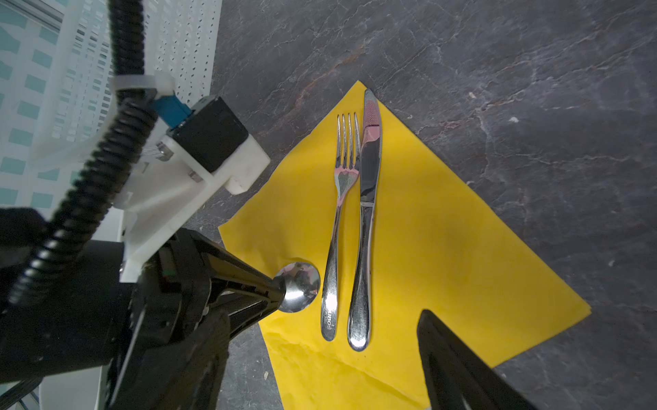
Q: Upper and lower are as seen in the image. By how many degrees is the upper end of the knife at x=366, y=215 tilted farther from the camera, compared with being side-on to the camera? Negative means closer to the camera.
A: 7
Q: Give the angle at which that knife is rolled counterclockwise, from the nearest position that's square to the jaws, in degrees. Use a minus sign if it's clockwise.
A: -7
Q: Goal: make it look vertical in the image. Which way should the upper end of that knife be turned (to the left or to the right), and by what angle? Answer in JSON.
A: {"turn": "left", "degrees": 4}
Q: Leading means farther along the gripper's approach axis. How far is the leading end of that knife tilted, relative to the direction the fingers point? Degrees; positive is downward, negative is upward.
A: -54
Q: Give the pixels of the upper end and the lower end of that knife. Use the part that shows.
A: x=374, y=88 and x=357, y=351
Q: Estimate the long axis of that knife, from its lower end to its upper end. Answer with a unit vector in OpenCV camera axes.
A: [0.09, -0.99, 0.12]
